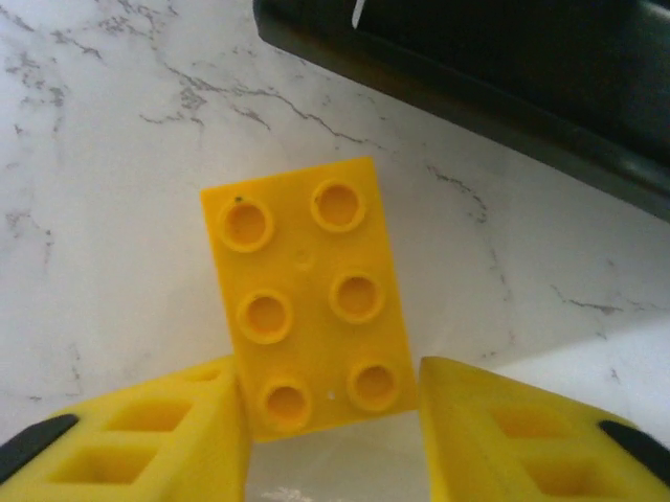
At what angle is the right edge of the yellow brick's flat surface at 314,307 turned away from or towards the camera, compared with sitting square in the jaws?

away from the camera by 6°

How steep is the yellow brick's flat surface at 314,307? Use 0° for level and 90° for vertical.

5°

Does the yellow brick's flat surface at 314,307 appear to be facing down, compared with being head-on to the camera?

yep

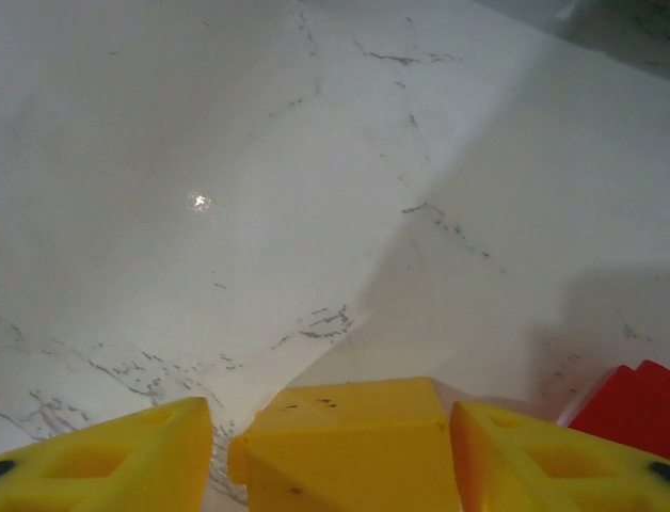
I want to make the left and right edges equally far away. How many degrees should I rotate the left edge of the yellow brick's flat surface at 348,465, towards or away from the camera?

turn it towards the camera by 3°

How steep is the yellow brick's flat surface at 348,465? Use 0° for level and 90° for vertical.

3°

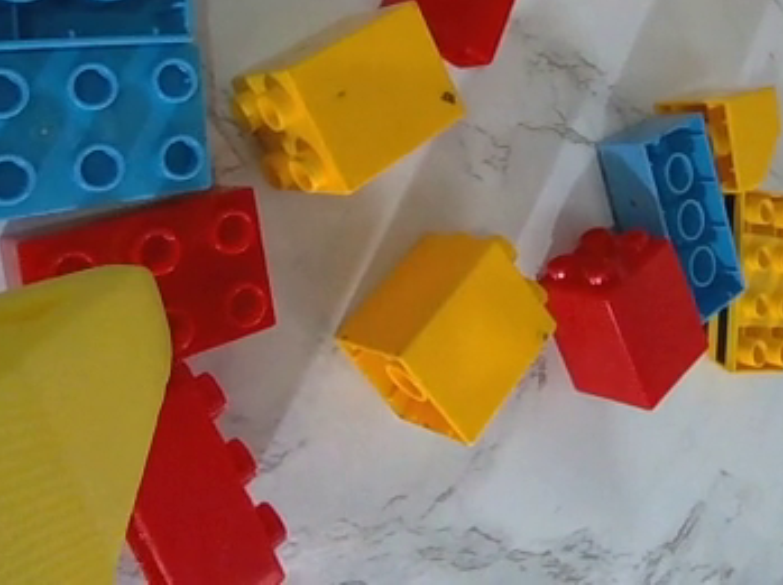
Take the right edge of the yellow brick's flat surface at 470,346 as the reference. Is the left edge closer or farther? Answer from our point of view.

closer

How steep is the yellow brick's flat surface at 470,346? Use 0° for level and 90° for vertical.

1°

